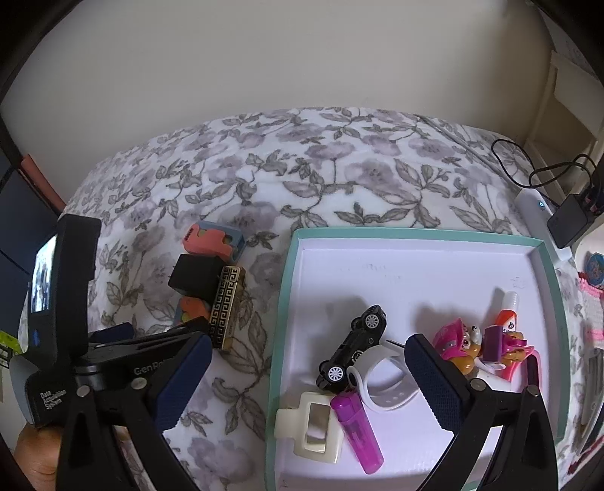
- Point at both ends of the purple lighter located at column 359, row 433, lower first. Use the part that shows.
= column 377, row 472 and column 341, row 392
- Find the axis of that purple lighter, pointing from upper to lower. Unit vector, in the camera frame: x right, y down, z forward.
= x=0.37, y=0.92, z=-0.13
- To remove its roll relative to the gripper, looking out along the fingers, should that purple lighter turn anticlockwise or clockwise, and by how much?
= turn it clockwise by 23°
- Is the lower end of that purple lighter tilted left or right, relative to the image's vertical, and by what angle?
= right by 24°
